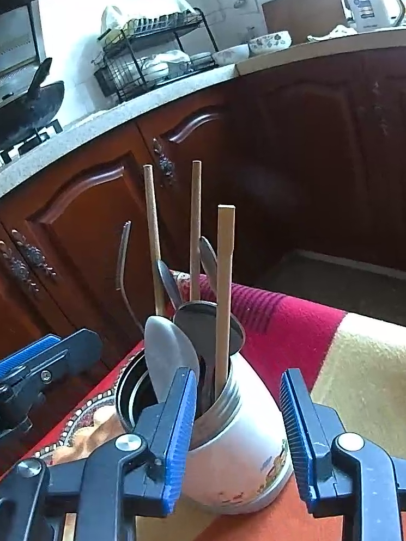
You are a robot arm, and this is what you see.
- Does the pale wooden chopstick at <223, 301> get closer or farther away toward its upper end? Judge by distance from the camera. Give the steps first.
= Ends: upper <226, 205>; lower <221, 397>
Axis, lower to upper (right, down, forward): [0.01, -0.95, -0.30]
Result: Closer
